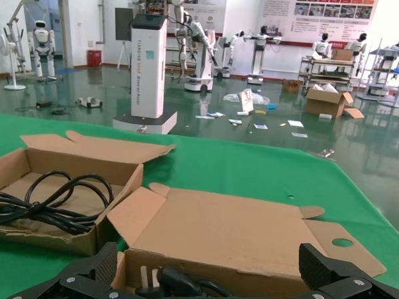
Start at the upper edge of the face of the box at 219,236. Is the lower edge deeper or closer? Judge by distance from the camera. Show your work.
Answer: Normal (right, down, forward): (0.12, -0.98, -0.17)
Result: closer
